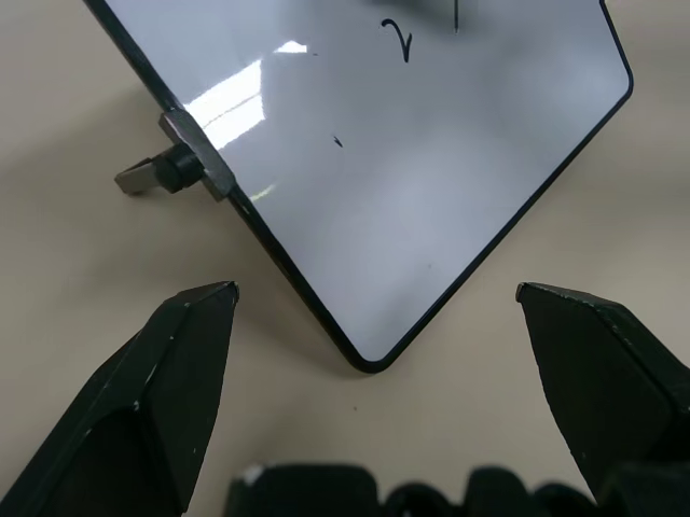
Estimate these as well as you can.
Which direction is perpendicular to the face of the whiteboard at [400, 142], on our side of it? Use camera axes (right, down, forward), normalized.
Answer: [0.48, -0.02, -0.88]
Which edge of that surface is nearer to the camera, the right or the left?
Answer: left
